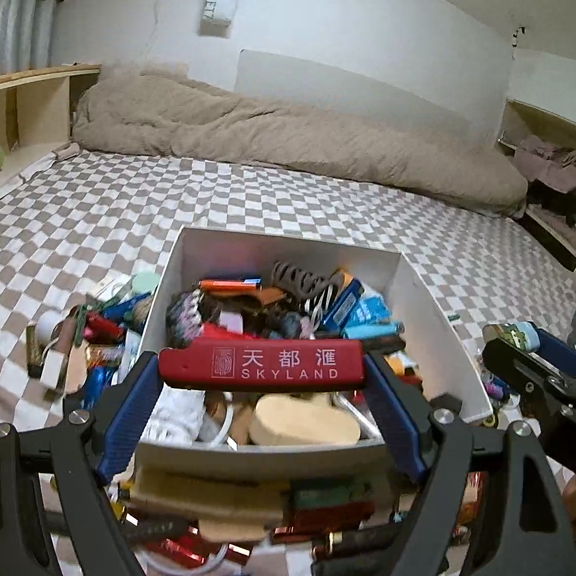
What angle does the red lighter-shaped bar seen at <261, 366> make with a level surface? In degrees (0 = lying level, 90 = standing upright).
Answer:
13 degrees.
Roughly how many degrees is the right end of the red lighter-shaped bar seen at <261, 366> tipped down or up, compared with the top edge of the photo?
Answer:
0 degrees.
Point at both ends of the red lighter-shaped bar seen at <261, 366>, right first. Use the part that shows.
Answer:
<364, 362> and <157, 363>
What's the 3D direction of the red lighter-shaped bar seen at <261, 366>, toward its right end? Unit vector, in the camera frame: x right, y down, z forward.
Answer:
[1.00, -0.03, 0.01]
